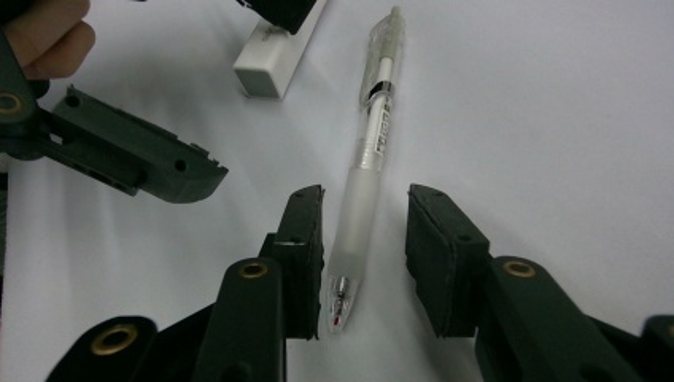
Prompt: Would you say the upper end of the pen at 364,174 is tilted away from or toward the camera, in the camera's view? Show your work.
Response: Ends: upper 394,6; lower 335,332
Axis, lower to upper (right, down, forward): x=0.19, y=-0.90, z=0.39
Result: Away

